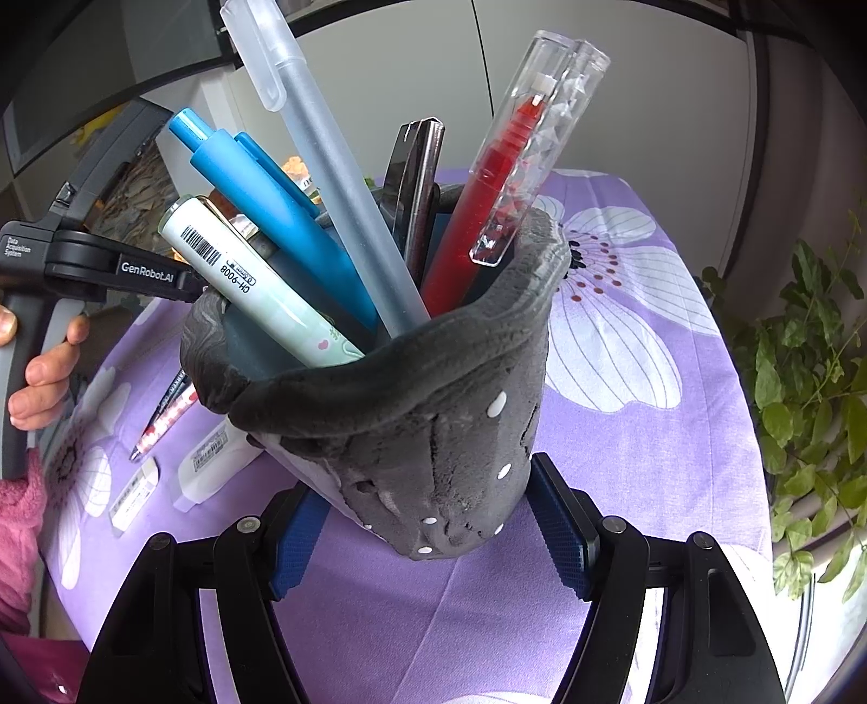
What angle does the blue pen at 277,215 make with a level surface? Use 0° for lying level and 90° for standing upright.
69°

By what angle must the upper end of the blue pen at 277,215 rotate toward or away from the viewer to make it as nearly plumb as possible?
turn it 7° toward the viewer

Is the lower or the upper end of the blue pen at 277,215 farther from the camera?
lower

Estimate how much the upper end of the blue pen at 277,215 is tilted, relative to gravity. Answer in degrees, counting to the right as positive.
-20

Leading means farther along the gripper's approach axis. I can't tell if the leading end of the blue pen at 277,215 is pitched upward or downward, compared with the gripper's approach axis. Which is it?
down

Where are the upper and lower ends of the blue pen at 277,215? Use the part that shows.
177,113 and 381,321

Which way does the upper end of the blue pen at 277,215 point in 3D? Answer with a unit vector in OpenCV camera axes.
(-0.50, -0.55, -0.67)

